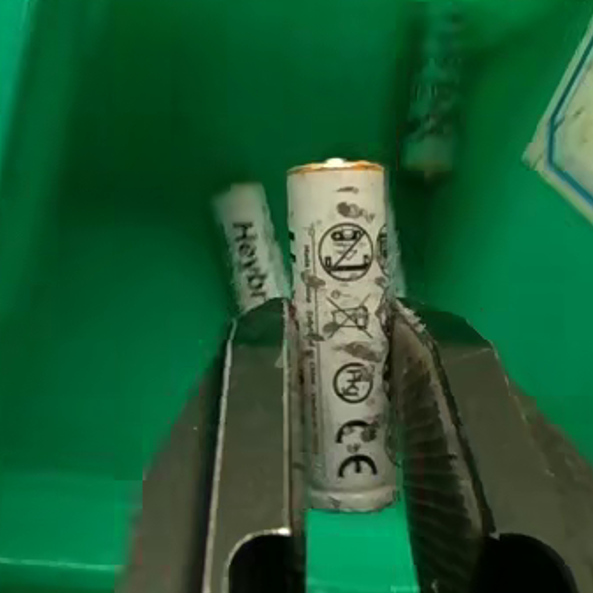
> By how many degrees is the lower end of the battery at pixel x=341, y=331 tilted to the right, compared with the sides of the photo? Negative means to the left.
2
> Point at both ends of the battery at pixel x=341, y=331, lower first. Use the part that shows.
x=348, y=511 and x=334, y=160
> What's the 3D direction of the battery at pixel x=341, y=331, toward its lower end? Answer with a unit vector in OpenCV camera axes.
[0.04, 1.00, -0.04]
